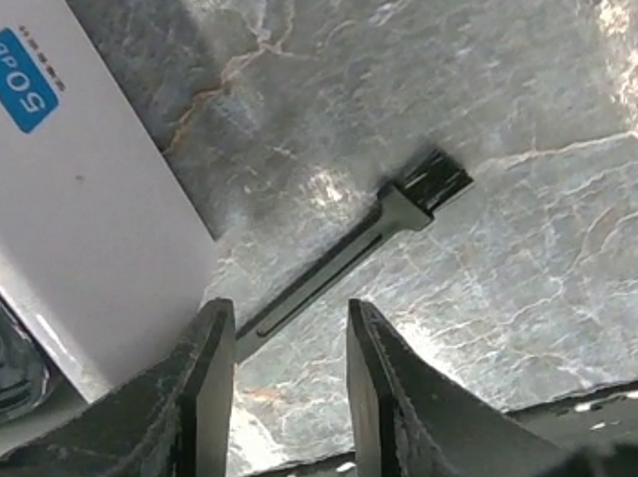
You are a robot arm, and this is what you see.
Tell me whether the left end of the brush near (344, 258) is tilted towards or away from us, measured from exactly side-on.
away

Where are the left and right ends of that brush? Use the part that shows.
(231, 353) and (457, 162)

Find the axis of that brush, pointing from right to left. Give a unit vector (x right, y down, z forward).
[-0.66, 0.58, 0.48]

